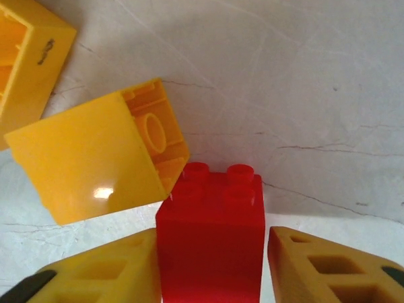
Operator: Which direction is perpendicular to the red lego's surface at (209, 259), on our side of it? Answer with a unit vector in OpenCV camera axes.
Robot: (-0.14, 0.34, -0.93)
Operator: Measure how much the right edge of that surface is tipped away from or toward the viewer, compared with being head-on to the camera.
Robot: 8 deg toward the viewer
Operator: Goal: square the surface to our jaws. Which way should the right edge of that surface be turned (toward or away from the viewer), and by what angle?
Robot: Turn it 5 deg away from the viewer
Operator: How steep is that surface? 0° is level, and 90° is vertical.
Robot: 3 deg
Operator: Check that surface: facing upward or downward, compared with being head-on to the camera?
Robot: Downward
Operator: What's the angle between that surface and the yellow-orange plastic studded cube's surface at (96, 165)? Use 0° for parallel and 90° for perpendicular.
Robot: 2 deg
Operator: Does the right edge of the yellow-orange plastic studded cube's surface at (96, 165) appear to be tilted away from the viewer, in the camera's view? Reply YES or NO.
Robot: NO
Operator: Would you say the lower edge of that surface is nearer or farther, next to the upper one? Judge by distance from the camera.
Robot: Farther
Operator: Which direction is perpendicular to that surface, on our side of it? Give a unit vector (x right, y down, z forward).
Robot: (-0.17, 0.35, -0.92)
